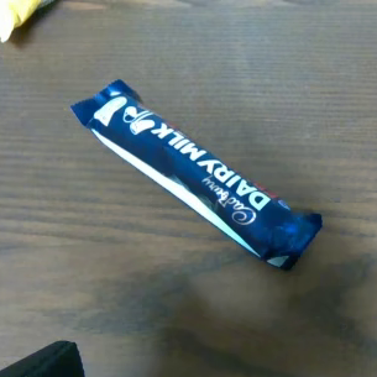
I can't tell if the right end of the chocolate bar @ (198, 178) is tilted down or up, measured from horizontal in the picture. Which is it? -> Down
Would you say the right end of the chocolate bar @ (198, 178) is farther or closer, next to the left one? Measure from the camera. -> Closer
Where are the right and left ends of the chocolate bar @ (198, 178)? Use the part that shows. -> (300, 254) and (82, 92)
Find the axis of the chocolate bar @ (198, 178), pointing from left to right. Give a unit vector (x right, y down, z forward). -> x=0.72, y=0.55, z=-0.42
